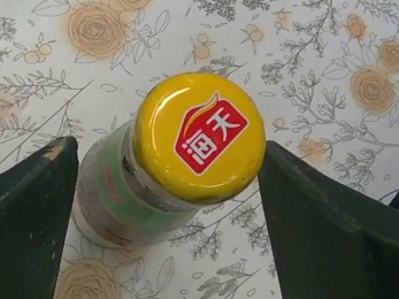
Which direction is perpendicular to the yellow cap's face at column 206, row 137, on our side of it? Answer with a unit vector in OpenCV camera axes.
x=0.27, y=-0.22, z=-0.94
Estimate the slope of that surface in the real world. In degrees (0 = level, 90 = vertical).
2°
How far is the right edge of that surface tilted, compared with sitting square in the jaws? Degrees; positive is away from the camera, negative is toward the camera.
12
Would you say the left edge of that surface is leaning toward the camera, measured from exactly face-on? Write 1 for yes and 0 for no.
1
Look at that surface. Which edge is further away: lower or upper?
The upper edge
